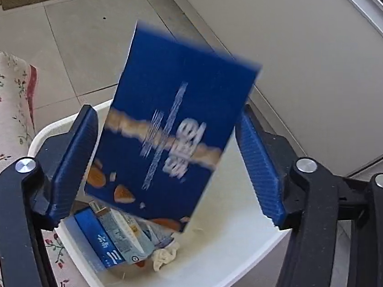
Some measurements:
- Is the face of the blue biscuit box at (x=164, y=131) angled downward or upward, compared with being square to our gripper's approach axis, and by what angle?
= Upward by 21 deg
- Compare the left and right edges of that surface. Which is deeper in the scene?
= The left edge
